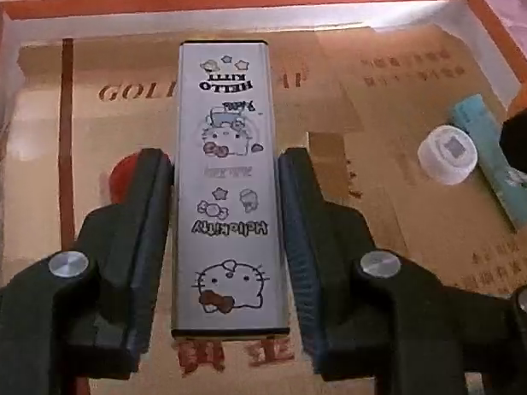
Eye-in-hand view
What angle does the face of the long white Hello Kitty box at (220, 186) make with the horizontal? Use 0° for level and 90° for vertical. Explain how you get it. Normal (right, down, forward): (0.11, -0.35, -0.93)
Up: (0.17, -0.48, -0.86)
Result: 9 deg
